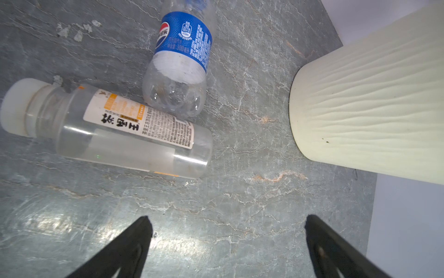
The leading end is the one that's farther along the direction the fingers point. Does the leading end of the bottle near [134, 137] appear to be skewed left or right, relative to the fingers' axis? Right.
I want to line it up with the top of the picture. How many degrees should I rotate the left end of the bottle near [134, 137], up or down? Turn it down by 17°.
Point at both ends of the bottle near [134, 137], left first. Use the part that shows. [4, 97] and [209, 160]
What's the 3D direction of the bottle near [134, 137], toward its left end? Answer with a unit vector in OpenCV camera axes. (-0.82, -0.31, -0.48)
